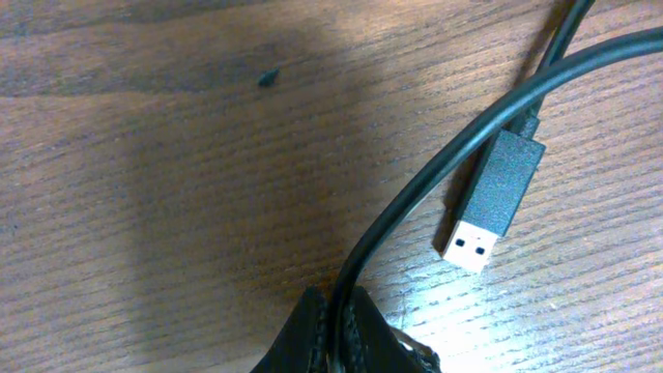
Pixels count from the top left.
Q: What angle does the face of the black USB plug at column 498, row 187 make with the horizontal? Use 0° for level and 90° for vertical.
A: 11°
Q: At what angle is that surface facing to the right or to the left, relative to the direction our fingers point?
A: 8° left
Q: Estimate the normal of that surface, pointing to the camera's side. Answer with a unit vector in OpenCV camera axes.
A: [-0.14, 0.11, -0.98]
